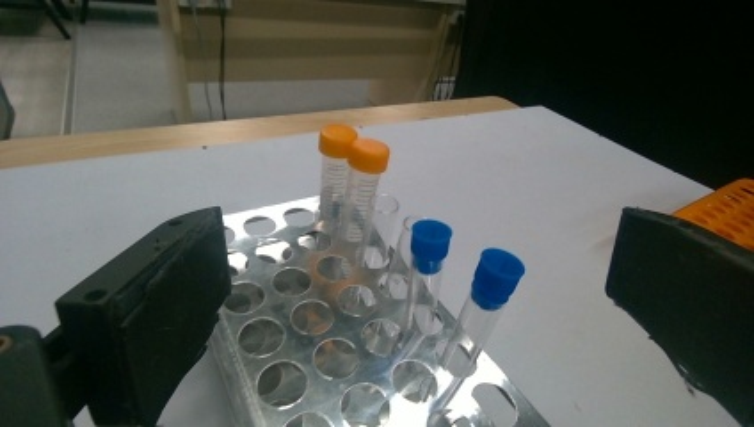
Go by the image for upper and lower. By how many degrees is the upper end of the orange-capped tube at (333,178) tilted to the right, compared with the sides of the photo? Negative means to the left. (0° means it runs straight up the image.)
4
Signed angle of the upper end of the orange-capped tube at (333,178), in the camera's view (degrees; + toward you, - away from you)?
34
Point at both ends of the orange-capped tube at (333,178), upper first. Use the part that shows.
(337,124) and (328,232)
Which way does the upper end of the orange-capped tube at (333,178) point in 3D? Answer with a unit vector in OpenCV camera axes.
[0.13, -0.78, -0.61]
